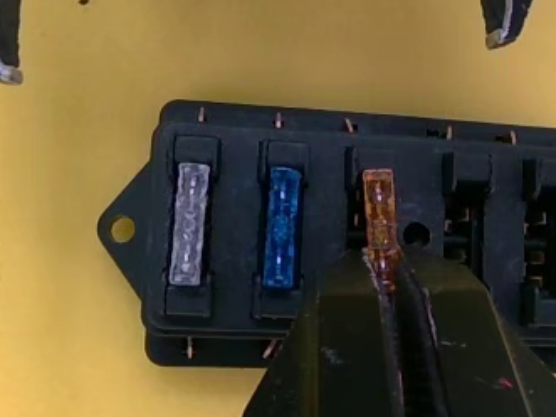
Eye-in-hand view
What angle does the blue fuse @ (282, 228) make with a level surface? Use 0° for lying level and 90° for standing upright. 2 degrees
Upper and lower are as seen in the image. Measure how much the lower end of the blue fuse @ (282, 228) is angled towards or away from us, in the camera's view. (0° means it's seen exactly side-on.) 6 degrees towards us
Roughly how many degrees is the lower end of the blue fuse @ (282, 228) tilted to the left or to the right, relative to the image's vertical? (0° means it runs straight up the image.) 3 degrees to the left
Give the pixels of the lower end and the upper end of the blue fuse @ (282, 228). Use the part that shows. (278, 290) and (286, 166)
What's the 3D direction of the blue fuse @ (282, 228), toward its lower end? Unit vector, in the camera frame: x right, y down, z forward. x=-0.06, y=0.99, z=-0.13
